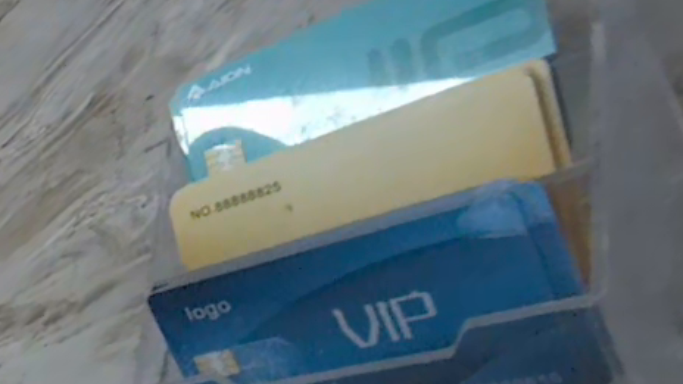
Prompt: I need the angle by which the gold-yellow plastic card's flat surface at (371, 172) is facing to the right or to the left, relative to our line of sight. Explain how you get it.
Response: Normal (right, down, forward): (-0.41, -0.20, -0.89)
Result: 24 degrees left.

